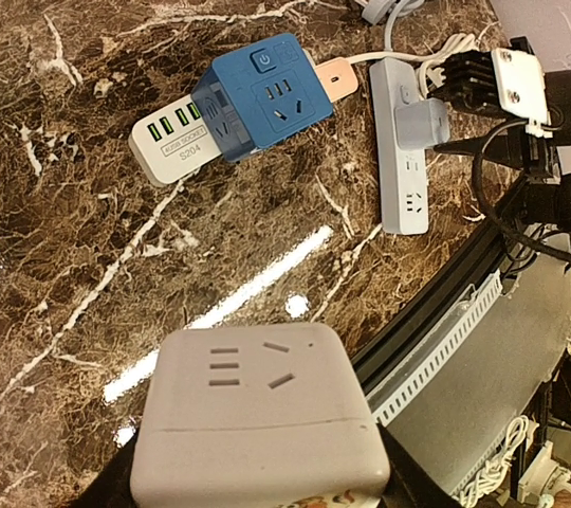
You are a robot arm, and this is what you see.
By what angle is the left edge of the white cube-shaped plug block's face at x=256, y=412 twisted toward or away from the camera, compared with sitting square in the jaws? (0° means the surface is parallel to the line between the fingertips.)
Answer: 1 degree toward
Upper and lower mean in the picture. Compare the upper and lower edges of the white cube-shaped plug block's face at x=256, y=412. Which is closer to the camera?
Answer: Lower
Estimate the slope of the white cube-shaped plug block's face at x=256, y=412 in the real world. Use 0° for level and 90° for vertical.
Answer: 75 degrees
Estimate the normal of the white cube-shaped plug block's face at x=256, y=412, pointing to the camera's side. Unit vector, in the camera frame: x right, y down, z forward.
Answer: (0.02, -0.91, -0.41)
